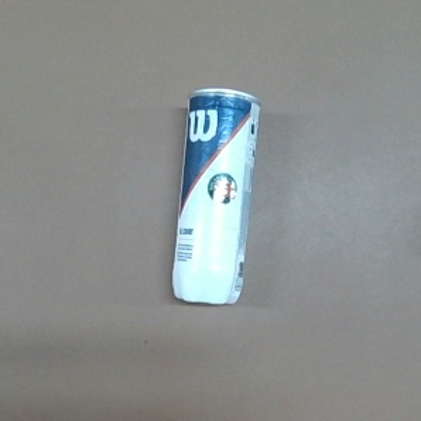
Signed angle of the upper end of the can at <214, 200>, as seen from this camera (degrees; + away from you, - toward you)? 3
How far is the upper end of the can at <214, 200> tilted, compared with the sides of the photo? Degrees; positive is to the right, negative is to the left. 4
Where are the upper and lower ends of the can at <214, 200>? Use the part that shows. <222, 88> and <206, 303>
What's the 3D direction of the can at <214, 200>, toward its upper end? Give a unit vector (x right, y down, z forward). x=0.08, y=-1.00, z=0.04
